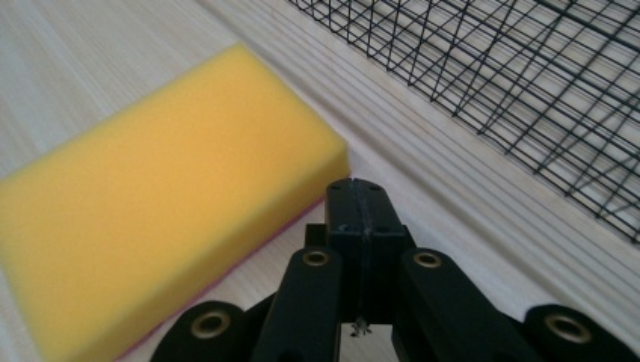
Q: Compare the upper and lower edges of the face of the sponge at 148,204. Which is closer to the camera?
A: lower
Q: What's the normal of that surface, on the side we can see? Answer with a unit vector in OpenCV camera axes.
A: [-0.05, -0.42, -0.91]
